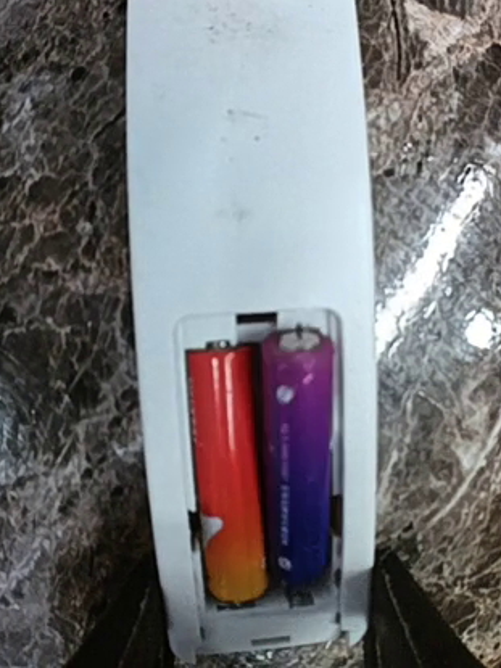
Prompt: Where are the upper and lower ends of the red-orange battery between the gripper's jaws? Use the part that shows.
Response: (219,343) and (237,603)

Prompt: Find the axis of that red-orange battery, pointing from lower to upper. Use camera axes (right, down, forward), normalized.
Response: (-0.05, -0.99, -0.15)

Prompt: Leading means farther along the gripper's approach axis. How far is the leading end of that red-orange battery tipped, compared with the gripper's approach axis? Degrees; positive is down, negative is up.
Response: -70

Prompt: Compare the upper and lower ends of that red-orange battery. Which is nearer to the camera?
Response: Upper

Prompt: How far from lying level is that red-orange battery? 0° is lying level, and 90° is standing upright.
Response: 3°

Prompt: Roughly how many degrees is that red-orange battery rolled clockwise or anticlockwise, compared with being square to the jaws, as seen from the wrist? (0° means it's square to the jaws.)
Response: Anticlockwise by 2°

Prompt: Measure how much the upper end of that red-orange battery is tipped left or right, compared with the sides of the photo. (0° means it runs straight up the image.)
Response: Left by 4°

